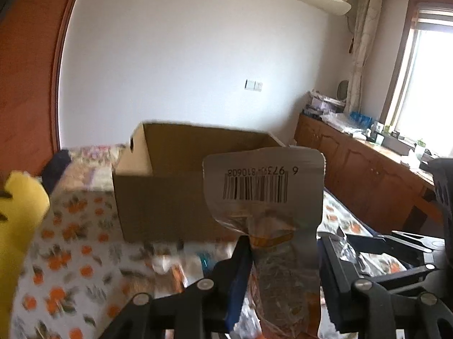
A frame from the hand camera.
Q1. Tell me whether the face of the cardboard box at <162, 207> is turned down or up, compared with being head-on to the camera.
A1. down

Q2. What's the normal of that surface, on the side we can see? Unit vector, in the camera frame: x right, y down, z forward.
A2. (0.18, 0.49, -0.85)

